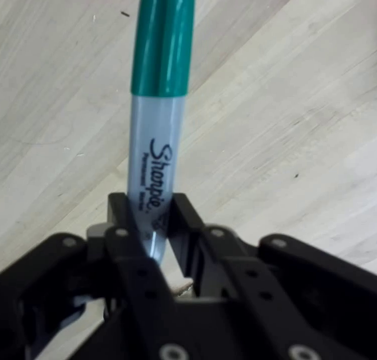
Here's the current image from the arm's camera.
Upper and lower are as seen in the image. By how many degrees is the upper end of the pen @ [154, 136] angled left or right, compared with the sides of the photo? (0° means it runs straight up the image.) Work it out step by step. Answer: Ends: upper [166, 0]; lower [143, 260]
Result: right by 5 degrees
